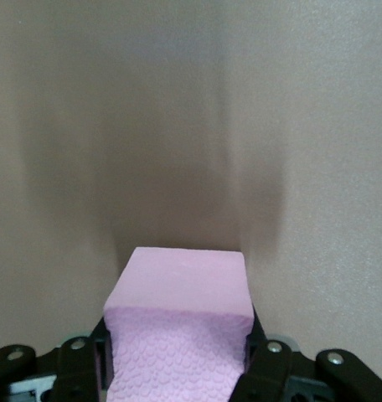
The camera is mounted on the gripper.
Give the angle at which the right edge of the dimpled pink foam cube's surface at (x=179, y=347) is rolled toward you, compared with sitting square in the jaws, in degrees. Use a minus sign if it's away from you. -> 1
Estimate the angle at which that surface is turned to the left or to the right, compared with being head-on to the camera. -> Left by 6 degrees
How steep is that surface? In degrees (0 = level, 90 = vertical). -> 8 degrees
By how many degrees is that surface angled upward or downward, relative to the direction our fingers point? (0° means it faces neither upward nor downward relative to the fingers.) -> Down by 4 degrees
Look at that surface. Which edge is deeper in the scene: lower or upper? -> Lower
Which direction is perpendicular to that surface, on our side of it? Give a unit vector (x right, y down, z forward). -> (-0.06, 0.14, -0.99)
